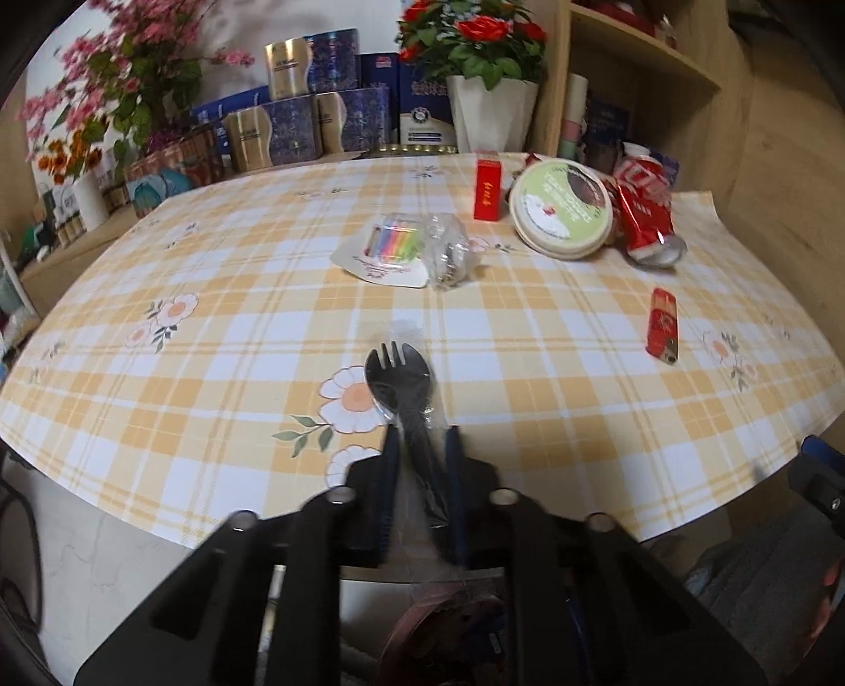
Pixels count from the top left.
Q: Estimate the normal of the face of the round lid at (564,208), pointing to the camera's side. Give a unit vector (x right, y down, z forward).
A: (-0.31, 0.07, -0.95)
